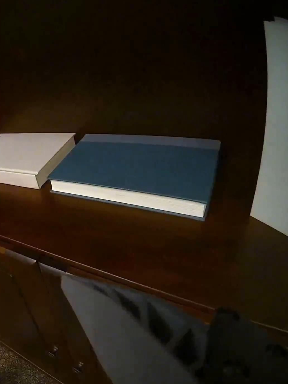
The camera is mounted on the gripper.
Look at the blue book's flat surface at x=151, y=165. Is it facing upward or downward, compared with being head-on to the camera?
up

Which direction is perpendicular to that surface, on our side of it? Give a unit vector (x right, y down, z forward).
[-0.03, -0.78, -0.63]

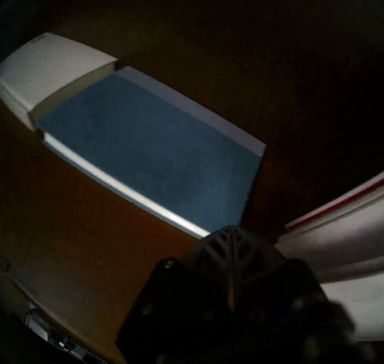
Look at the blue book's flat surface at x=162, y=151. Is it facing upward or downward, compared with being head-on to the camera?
up

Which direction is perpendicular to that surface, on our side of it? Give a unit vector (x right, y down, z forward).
[0.20, -0.48, -0.85]

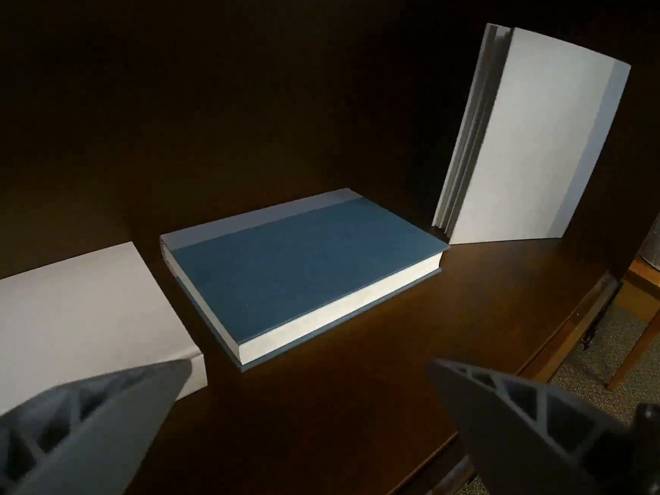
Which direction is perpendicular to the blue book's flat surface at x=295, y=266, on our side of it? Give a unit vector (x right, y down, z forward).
[0.13, -0.83, -0.55]

